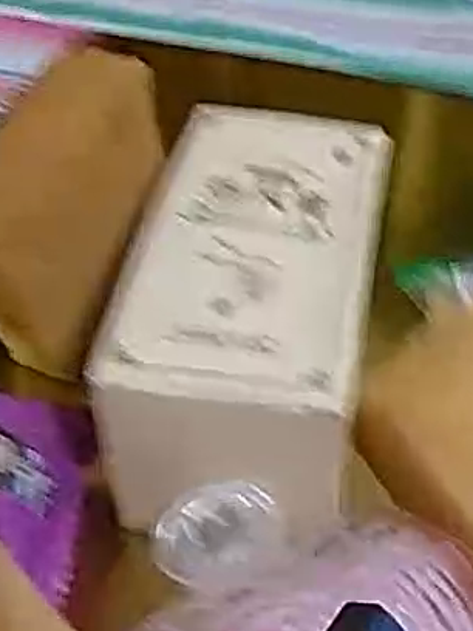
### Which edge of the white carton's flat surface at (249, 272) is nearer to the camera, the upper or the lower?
Lower

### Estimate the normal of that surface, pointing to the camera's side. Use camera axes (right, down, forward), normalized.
x=0.01, y=-0.71, z=-0.70

